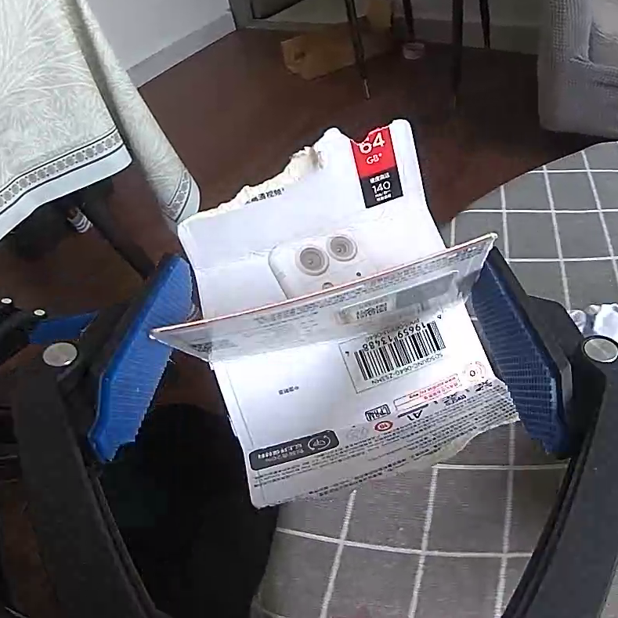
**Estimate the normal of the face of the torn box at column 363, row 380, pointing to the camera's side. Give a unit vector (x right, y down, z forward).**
[0.01, -0.16, -0.99]

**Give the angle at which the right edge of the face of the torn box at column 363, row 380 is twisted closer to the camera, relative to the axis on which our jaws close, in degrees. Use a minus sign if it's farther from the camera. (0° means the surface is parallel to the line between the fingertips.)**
-3

